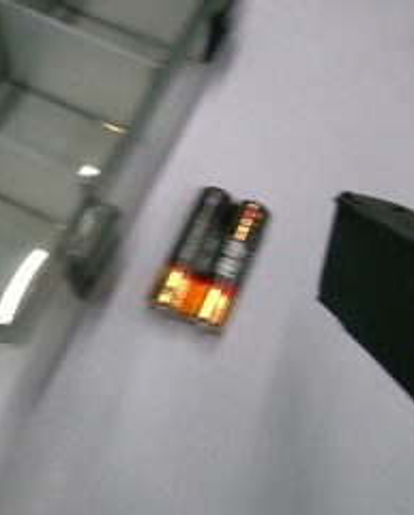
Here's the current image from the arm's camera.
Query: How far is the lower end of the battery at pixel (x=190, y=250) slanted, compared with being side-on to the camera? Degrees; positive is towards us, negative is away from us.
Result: 24
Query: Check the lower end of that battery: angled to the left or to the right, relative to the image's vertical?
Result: Left.
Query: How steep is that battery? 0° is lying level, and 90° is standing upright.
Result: 1°.
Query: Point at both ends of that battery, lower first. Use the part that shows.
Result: (x=159, y=309) and (x=222, y=190)
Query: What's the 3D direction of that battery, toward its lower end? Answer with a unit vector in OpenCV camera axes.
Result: [-0.41, 0.82, -0.40]
